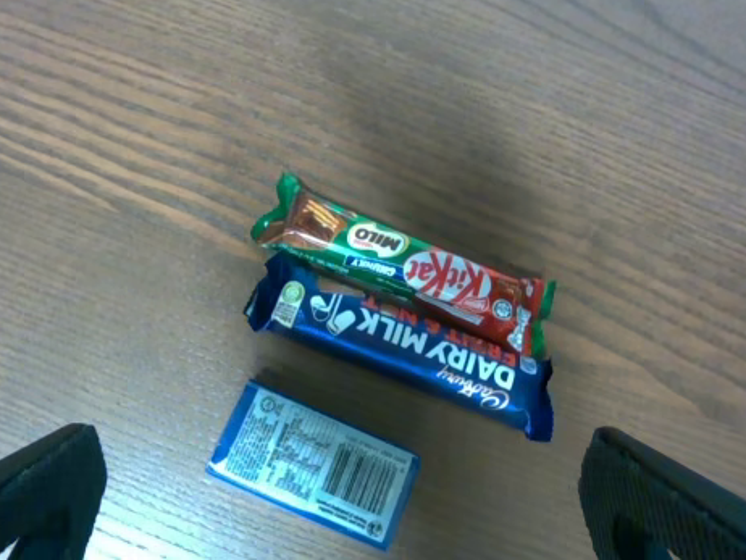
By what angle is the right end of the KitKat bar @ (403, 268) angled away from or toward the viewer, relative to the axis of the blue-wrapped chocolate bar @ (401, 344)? 1 degree toward.
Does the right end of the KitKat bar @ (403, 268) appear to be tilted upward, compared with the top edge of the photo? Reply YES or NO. NO
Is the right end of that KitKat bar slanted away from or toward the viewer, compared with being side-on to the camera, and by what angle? 7 degrees away.
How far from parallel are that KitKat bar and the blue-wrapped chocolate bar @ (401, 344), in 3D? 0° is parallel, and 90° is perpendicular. 2 degrees.
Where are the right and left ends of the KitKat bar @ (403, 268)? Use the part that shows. (553, 334) and (261, 207)
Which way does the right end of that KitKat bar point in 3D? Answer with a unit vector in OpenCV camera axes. x=0.91, y=0.40, z=0.07
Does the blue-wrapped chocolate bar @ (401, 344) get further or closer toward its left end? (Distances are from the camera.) Closer.
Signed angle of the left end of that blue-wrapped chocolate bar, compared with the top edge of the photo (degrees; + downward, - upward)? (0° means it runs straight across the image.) -22
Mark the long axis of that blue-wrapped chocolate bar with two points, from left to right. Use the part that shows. (255, 285) and (561, 408)
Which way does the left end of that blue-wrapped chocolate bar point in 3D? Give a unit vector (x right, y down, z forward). x=-0.92, y=-0.37, z=-0.08
